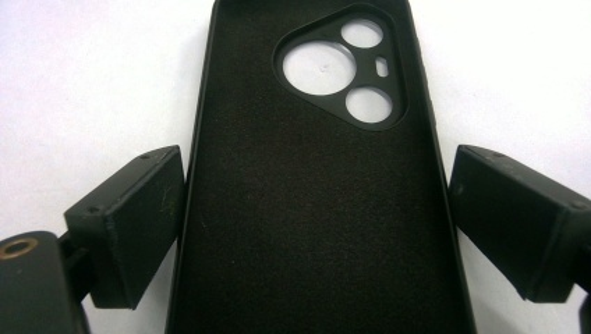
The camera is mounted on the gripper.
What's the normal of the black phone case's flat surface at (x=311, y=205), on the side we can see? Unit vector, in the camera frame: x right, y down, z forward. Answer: (0.00, -0.38, -0.92)
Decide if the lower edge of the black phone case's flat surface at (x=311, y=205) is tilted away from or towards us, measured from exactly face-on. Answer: Towards us
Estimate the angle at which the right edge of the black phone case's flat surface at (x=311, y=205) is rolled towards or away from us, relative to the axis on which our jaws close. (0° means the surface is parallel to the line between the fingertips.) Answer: 0°
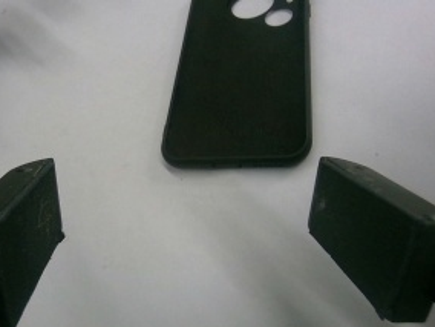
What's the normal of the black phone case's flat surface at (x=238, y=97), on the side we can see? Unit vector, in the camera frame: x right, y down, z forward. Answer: (-0.20, -0.53, -0.83)
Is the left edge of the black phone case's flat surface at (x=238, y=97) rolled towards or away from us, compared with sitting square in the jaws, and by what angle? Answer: Away from us by 20°
